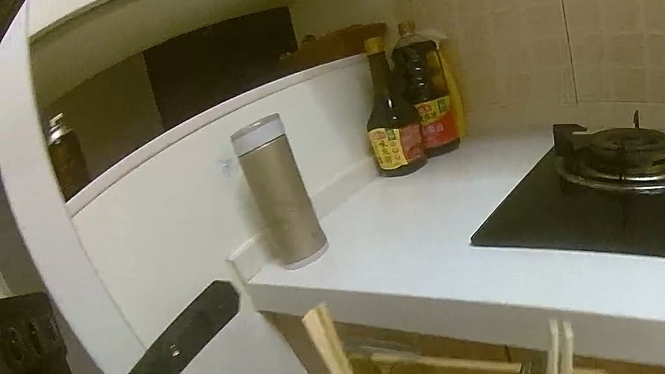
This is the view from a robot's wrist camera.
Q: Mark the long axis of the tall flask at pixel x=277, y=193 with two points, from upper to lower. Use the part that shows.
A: x=252, y=123 and x=307, y=263
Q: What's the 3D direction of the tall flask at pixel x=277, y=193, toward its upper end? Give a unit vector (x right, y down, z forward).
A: x=-0.35, y=-0.91, z=-0.24
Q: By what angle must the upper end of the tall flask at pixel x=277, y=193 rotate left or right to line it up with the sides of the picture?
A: turn it right by 21 degrees
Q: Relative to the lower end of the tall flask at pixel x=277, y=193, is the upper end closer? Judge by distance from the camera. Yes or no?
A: yes
